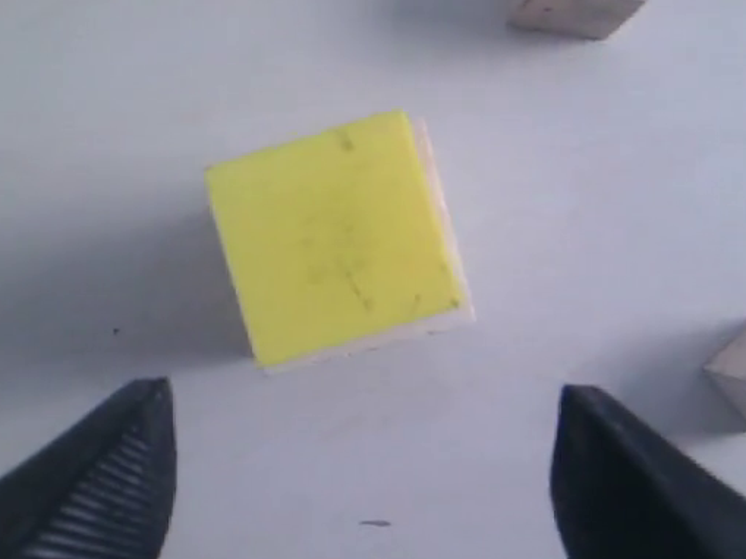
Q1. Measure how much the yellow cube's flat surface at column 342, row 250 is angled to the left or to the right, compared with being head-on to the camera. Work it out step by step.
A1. Normal (right, down, forward): x=-0.01, y=0.02, z=-1.00
Result: 3 deg to the left.

